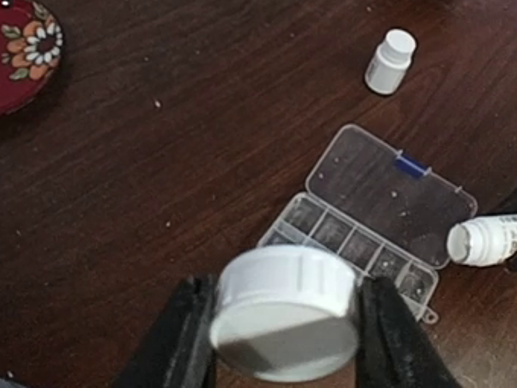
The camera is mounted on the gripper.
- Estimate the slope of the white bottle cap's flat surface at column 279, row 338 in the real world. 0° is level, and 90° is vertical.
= 66°.
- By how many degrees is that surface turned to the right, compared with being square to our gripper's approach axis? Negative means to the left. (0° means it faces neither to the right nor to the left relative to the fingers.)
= -2
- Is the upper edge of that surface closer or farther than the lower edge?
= Closer.
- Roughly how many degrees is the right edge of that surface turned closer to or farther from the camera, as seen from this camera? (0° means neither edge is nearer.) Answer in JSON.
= {"direction": "closer", "degrees": 5}
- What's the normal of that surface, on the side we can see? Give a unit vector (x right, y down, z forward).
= (-0.09, 0.60, -0.79)
